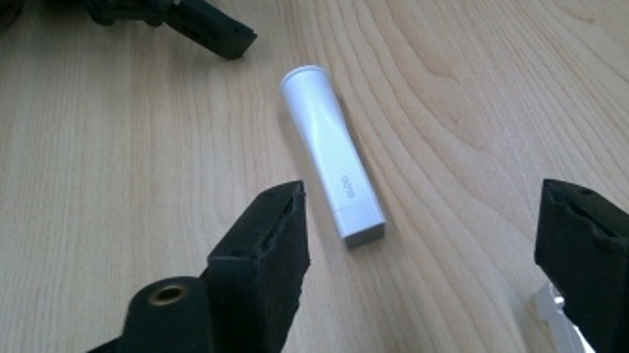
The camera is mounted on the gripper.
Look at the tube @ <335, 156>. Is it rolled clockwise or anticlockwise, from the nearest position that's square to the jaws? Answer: anticlockwise
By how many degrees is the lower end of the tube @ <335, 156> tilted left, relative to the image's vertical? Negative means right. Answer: -23
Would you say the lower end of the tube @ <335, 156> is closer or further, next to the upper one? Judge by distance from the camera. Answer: closer
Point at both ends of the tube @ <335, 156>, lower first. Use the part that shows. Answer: <371, 241> and <297, 68>
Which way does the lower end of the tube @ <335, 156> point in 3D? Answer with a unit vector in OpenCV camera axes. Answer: x=0.32, y=0.82, z=-0.47
